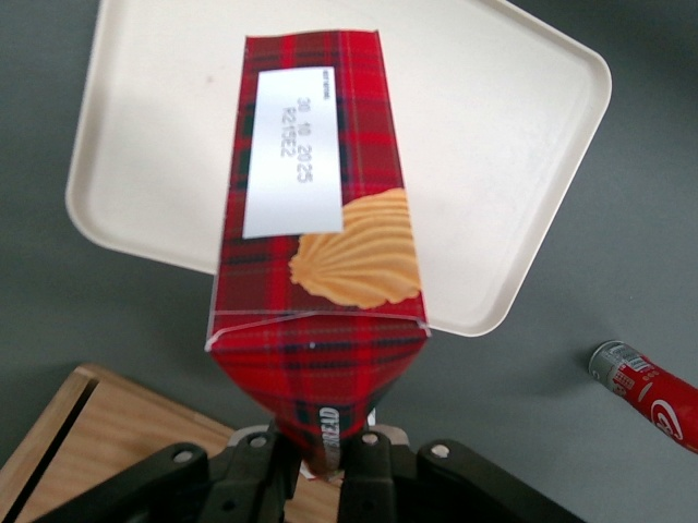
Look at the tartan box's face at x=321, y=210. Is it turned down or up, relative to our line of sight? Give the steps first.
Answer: Normal (right, down, forward): x=-0.06, y=-0.48, z=-0.87
Result: Up
